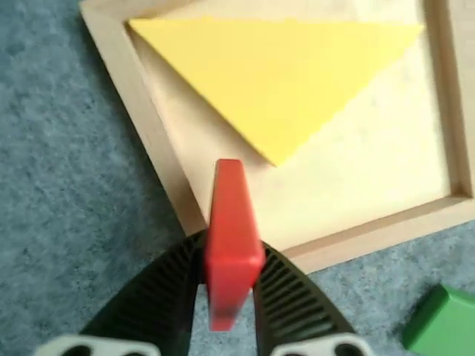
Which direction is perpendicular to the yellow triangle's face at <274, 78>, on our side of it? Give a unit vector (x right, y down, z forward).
[0.04, 0.31, -0.95]
